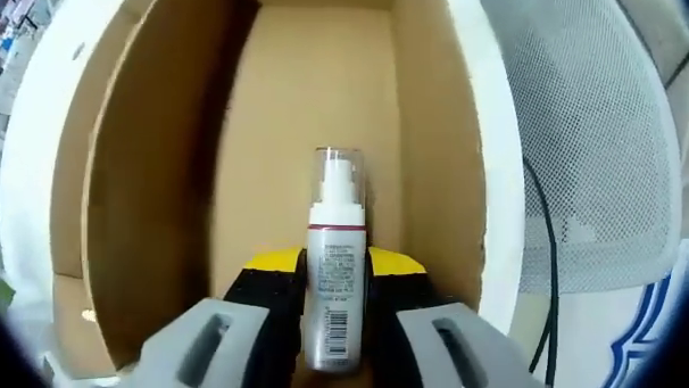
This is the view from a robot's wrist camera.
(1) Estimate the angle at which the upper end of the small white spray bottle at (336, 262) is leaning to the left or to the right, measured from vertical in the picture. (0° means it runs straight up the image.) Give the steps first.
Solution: Ends: upper (341, 149); lower (331, 372)
Result: Right by 3 deg.
